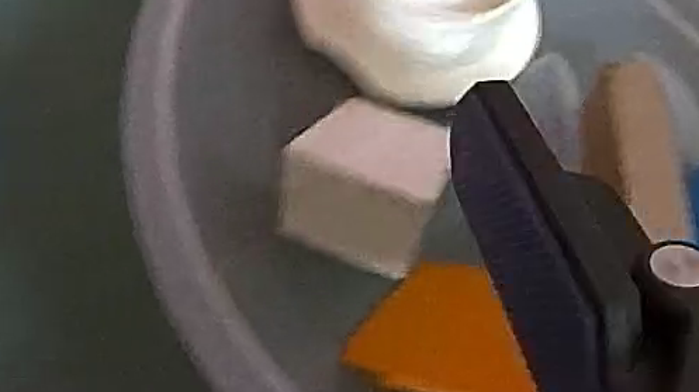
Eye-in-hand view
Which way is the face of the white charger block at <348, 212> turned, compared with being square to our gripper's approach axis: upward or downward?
downward
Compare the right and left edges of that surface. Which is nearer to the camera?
the right edge
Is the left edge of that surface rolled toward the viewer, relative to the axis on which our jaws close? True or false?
false
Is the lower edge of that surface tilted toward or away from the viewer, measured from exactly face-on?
away from the viewer
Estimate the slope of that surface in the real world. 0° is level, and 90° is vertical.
82°
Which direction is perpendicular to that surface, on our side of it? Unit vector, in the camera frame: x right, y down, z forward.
(-0.36, 0.74, -0.56)
